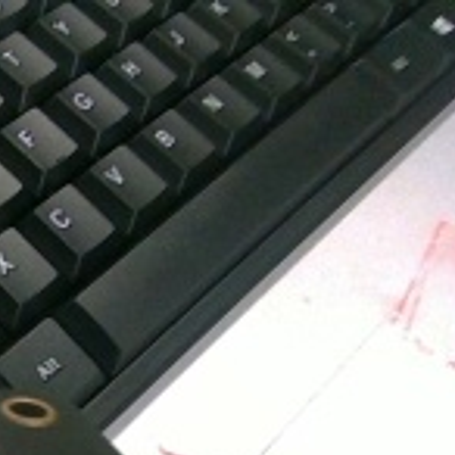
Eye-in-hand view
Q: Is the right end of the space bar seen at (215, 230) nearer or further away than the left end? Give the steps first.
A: Ends: right (388, 82); left (81, 345)
Axis, left to right (right, down, forward): (0.46, -0.45, 0.76)
Result: further away
